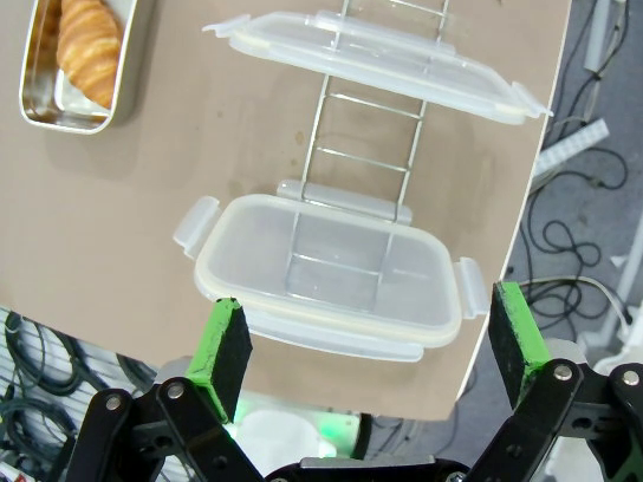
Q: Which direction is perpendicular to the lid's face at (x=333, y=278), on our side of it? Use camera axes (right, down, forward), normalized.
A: [0.17, -0.84, -0.51]
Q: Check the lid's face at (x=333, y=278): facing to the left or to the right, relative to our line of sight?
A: right
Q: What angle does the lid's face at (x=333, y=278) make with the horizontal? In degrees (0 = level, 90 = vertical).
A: 77°
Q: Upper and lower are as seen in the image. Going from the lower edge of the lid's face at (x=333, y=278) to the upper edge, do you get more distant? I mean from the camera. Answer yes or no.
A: yes
